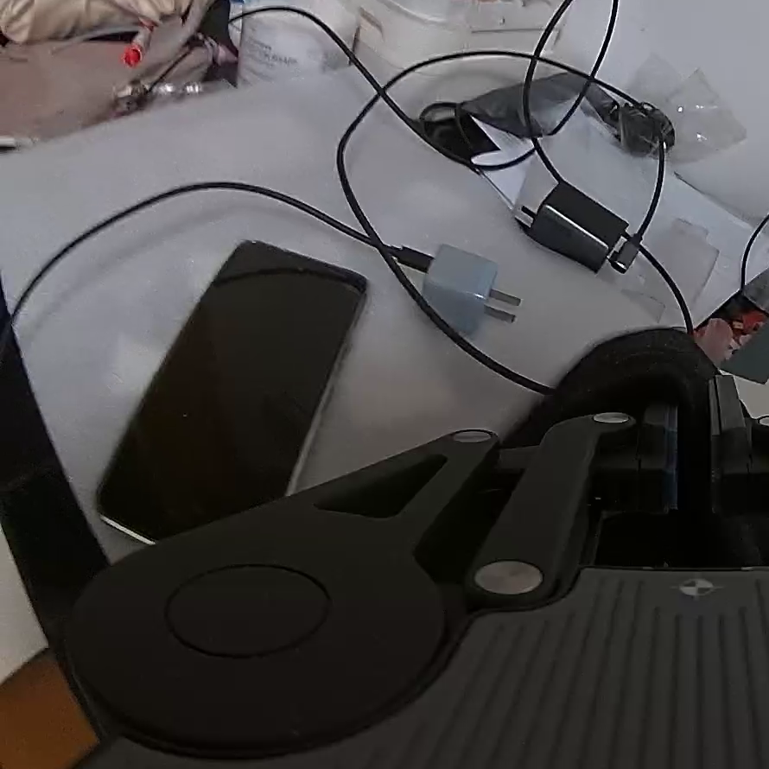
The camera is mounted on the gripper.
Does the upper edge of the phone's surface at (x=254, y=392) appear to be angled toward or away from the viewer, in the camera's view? away
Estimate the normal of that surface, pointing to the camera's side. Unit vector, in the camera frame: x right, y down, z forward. x=0.10, y=-0.61, z=-0.79
